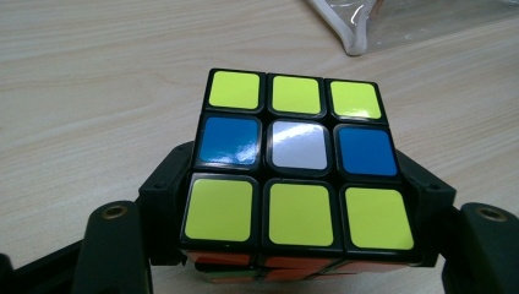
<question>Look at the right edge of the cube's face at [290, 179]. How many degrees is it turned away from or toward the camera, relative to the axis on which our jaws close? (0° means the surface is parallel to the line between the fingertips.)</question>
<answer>away by 3°</answer>
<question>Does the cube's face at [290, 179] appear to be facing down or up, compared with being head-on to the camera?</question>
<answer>up</answer>
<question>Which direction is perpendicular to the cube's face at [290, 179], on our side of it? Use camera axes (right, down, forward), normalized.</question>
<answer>[0.06, -0.51, -0.86]</answer>
